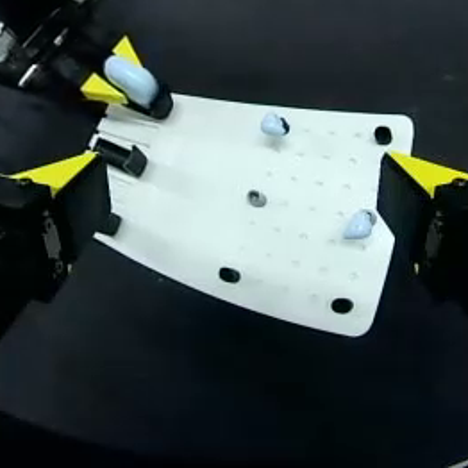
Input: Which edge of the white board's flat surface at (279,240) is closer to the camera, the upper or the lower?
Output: The lower edge
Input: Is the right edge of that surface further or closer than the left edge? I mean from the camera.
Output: Closer
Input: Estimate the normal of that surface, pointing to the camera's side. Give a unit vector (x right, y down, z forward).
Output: x=-0.41, y=-0.19, z=-0.89
